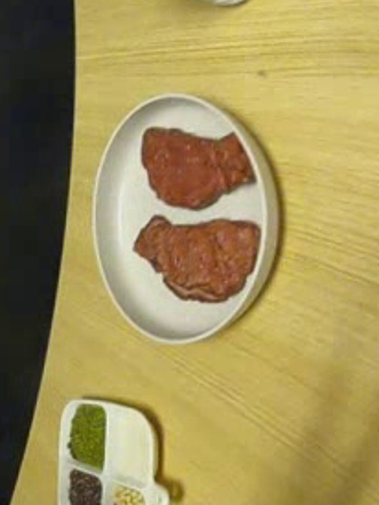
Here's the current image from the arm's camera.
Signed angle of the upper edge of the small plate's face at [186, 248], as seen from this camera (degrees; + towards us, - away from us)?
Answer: 2
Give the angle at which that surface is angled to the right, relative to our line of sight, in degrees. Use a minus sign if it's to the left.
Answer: -47
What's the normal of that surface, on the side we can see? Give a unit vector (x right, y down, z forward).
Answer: (-0.73, 0.03, -0.68)
